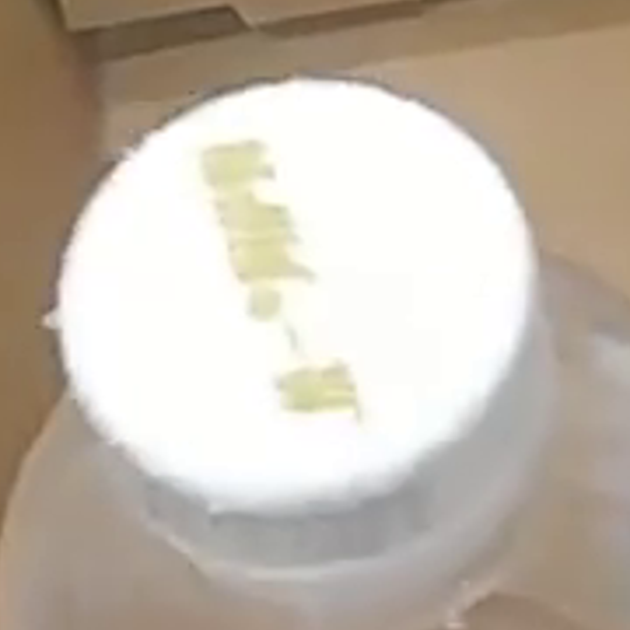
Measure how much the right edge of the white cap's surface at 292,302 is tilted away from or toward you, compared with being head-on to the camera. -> 7° toward me.
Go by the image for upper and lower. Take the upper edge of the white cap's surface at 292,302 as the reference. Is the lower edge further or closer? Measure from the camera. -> Closer.
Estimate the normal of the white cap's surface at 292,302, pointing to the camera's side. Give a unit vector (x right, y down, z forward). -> x=-0.10, y=-0.42, z=-0.90
